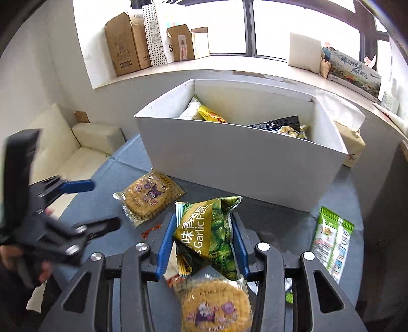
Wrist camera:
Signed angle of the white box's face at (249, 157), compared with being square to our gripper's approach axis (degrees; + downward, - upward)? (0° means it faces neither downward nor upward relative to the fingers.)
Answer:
36
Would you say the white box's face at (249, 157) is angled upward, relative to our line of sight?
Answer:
No
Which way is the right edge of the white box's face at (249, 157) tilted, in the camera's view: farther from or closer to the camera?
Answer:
Closer to the camera
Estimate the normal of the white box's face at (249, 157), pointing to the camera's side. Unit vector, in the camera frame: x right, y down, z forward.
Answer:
(-0.38, 0.67, -0.64)
